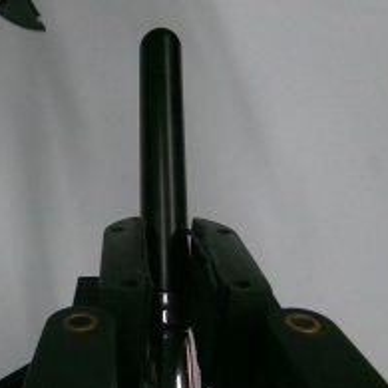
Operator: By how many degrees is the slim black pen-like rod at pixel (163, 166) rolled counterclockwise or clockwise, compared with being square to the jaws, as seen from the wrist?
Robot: 0°
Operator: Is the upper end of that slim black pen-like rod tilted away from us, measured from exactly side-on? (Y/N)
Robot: Y
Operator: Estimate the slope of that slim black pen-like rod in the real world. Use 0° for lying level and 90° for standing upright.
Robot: 9°
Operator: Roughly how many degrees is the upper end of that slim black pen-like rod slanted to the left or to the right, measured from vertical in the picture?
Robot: Left by 1°
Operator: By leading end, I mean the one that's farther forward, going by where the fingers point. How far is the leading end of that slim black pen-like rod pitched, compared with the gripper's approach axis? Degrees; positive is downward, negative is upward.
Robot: -64
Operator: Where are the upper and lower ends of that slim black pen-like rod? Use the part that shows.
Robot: (161, 28) and (165, 291)
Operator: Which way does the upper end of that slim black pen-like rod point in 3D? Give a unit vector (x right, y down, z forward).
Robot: [-0.03, -0.97, 0.23]
